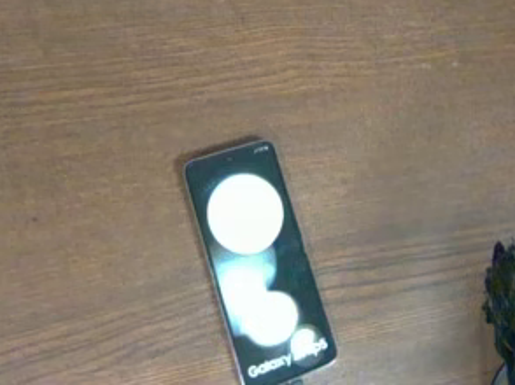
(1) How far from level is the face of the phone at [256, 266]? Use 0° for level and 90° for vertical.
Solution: 0°
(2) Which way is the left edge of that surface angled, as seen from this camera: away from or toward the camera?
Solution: Toward
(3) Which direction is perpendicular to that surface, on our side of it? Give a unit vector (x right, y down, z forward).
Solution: (0.23, -0.06, -0.97)
